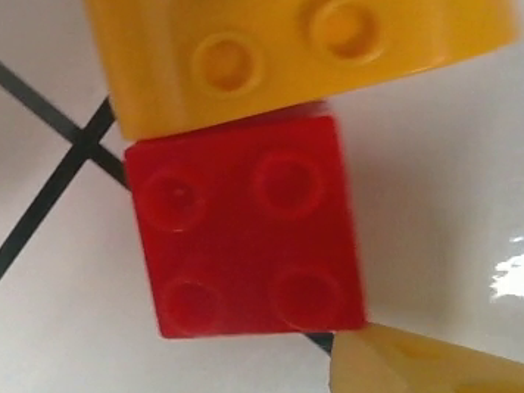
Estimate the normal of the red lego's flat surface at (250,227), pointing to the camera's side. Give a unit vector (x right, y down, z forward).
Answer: (-0.07, 0.24, -0.97)
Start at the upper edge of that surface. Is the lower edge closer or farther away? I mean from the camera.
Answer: farther away
